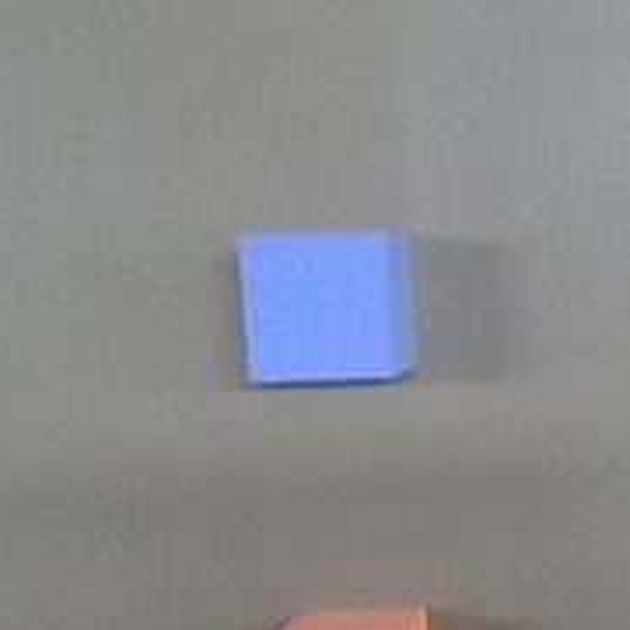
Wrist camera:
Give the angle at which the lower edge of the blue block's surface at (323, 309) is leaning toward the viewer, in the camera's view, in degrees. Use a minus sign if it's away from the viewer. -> -4
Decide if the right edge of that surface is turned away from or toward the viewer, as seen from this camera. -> toward the viewer
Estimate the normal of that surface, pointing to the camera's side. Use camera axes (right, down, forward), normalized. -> [-0.25, 0.06, -0.97]
